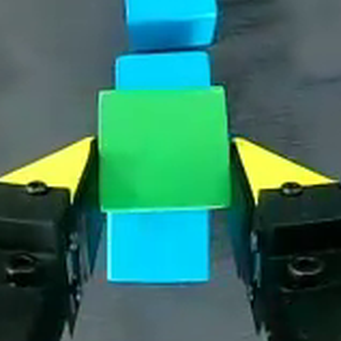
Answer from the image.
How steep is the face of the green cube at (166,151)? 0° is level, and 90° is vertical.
3°

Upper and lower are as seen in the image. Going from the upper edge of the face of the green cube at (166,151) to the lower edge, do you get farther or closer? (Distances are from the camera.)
closer

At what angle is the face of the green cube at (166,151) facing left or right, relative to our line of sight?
0°

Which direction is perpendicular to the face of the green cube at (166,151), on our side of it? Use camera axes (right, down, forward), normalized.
x=0.00, y=-0.12, z=-0.99

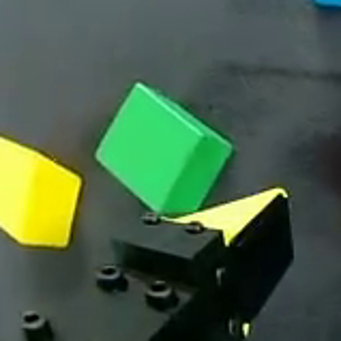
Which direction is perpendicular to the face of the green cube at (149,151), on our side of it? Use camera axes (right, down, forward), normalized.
x=-0.42, y=-0.11, z=-0.90

